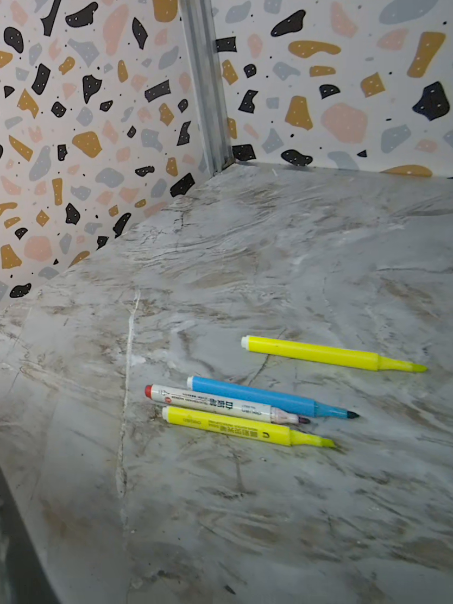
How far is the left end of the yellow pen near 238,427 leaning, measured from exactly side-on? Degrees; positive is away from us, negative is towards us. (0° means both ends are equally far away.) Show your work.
Ends: left 162,412; right 334,445
Axis, right to left (right, down, forward): x=-1.00, y=0.01, z=0.10
Result: 5
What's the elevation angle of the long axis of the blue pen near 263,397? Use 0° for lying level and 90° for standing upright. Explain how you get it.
Ends: right 359,418; left 187,381
Axis, left to right (right, down, forward): x=0.98, y=0.06, z=-0.17
Up: x=-0.10, y=-0.77, z=-0.63
Result: 2°
